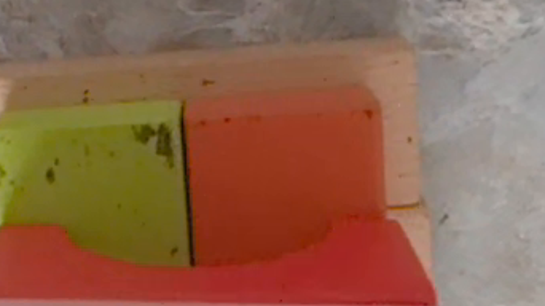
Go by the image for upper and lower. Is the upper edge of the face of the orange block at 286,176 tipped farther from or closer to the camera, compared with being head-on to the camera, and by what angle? 11 deg closer
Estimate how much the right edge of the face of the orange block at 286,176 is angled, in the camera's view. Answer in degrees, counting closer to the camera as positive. -2
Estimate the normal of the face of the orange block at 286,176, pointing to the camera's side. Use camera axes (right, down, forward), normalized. [0.03, 0.17, -0.99]
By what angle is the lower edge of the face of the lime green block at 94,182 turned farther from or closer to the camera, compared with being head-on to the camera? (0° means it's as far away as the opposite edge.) 9 deg farther
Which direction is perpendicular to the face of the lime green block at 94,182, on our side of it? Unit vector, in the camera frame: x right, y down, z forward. [0.02, 0.13, -0.99]
